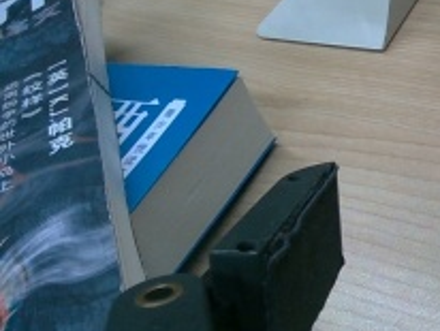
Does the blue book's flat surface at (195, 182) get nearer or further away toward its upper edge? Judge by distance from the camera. nearer
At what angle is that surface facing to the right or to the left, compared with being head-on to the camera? 50 degrees right
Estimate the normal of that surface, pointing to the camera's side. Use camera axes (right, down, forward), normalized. [0.77, 0.21, -0.61]
